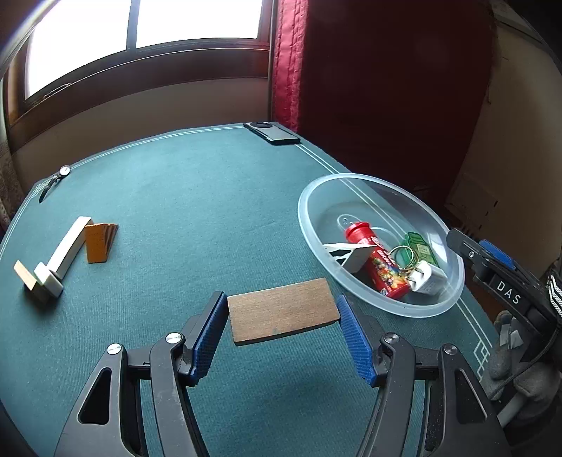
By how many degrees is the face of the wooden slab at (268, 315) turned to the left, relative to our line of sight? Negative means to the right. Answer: 7
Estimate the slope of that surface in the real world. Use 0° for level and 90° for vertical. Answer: 11 deg
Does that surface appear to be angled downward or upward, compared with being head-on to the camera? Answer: up
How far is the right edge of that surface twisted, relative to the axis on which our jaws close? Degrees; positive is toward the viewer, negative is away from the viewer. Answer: 4
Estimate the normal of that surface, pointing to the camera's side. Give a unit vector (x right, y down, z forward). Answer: (-0.06, -0.72, -0.70)
